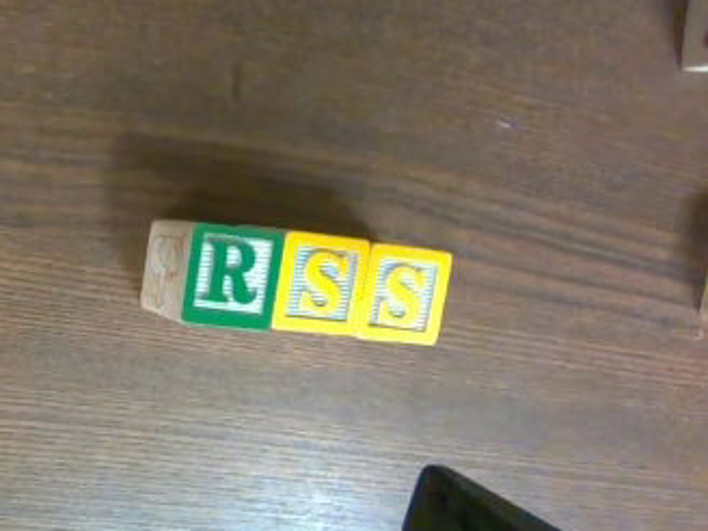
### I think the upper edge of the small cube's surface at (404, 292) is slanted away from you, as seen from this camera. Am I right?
no

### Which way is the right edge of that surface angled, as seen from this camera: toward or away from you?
away from me

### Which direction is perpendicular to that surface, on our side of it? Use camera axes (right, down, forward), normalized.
(0.61, 0.12, -0.78)

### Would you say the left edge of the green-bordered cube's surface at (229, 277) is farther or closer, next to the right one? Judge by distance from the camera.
closer

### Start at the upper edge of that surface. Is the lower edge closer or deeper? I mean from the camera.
deeper

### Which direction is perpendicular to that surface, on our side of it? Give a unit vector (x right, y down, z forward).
(0.60, 0.12, -0.79)

